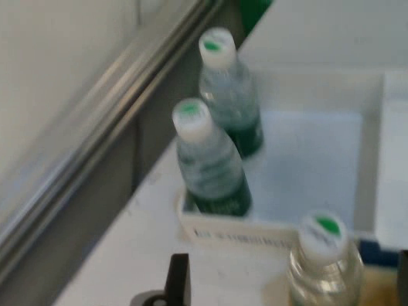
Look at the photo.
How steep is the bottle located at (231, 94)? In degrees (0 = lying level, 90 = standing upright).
78 degrees.

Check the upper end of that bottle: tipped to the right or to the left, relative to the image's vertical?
Left.

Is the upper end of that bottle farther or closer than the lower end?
Closer.

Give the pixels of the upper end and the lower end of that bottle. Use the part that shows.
(208, 30) and (252, 154)

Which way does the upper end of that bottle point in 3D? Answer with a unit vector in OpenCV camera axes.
x=-0.31, y=-0.69, z=-0.66

